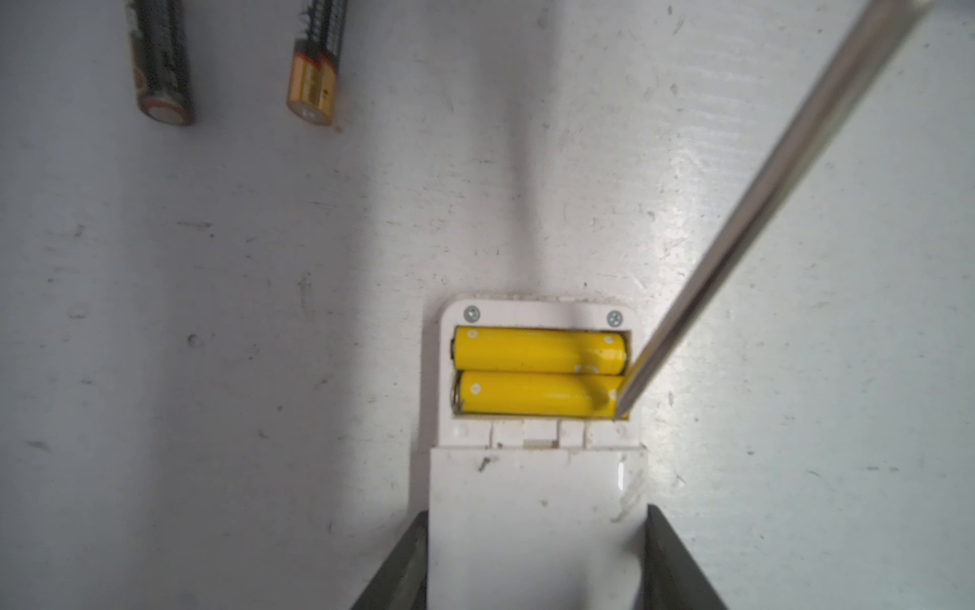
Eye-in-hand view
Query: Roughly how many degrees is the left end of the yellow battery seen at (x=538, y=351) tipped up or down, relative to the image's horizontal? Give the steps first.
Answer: Ends: left (x=453, y=348); right (x=626, y=355)
Result: 2 degrees up
